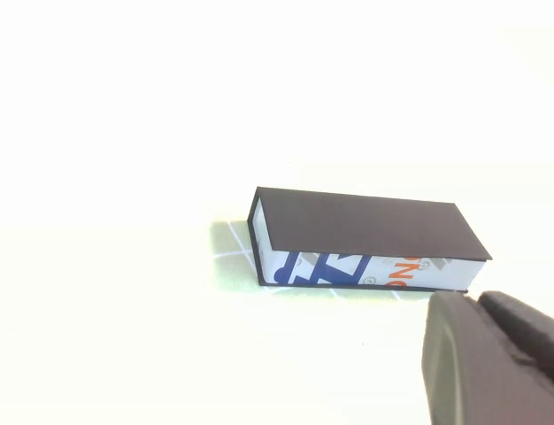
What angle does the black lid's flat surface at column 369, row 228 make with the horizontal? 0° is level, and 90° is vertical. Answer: 1°
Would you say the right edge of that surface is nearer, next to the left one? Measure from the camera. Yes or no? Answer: no
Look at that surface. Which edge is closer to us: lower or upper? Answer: lower
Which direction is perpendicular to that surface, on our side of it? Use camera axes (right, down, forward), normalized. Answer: [0.25, -0.74, -0.62]
